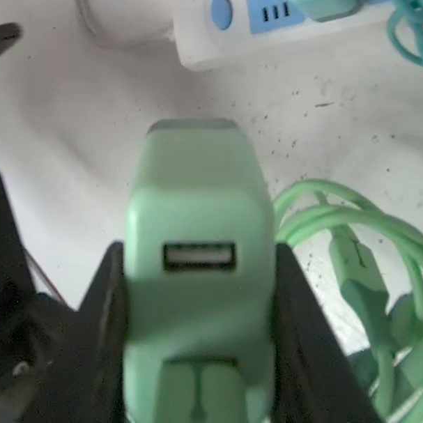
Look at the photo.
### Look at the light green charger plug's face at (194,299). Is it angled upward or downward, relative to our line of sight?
down

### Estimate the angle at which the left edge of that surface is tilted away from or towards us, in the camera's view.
2 degrees towards

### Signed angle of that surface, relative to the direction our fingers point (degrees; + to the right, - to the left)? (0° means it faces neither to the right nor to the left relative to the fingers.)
2

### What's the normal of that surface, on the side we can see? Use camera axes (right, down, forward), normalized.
[0.06, 0.41, -0.91]

